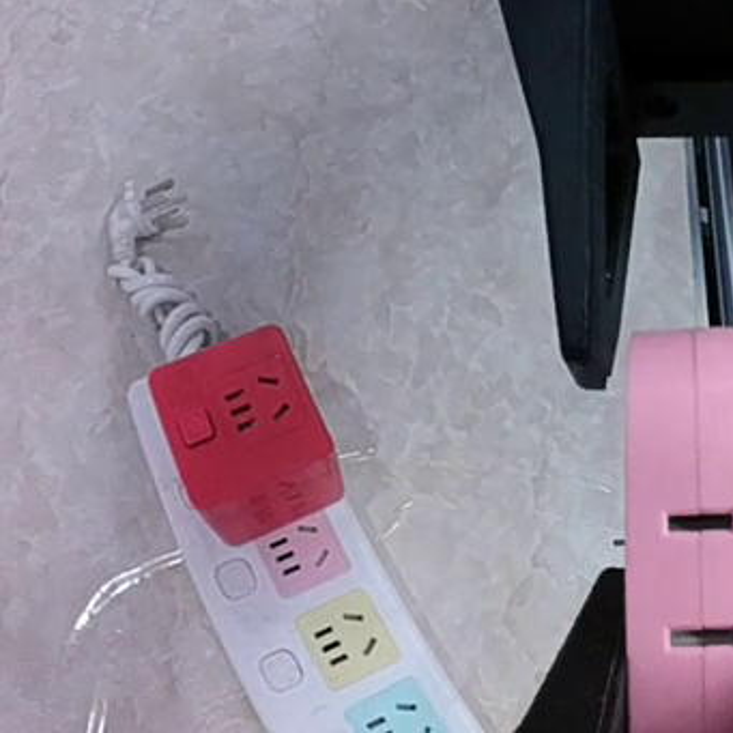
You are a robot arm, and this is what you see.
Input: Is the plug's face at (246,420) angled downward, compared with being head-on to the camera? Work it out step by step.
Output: Normal (right, down, forward): (-0.01, -0.40, -0.91)
Result: no
